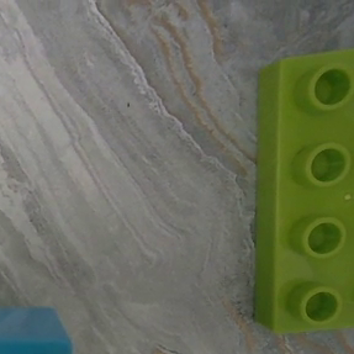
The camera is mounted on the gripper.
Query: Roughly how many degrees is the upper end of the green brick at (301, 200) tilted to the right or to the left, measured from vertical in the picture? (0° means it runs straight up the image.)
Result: 1° to the right.
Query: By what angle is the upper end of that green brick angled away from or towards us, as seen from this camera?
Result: 6° towards us.
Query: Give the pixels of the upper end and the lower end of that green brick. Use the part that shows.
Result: (303, 55) and (299, 333)
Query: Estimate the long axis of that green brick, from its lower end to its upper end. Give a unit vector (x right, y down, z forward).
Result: x=-0.08, y=-1.00, z=-0.03
